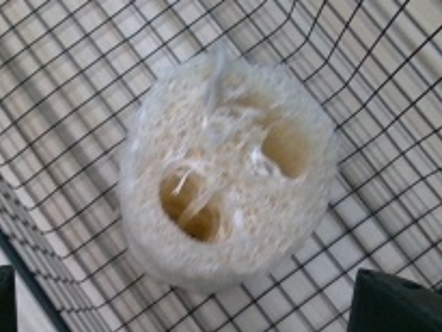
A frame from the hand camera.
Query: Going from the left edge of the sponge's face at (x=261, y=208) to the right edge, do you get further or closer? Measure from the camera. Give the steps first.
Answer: Normal (right, down, forward): x=0.22, y=-0.12, z=-0.97
Result: further
